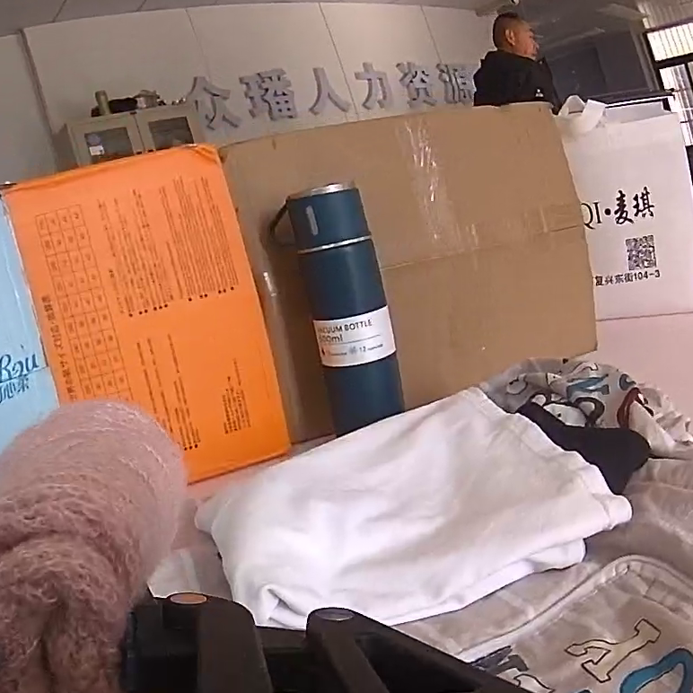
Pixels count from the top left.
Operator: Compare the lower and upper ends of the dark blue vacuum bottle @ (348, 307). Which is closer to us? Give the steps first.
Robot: Ends: upper (317, 187); lower (372, 428)
Axis, lower to upper (right, down, forward): x=-0.20, y=-0.96, z=-0.20
Result: Upper
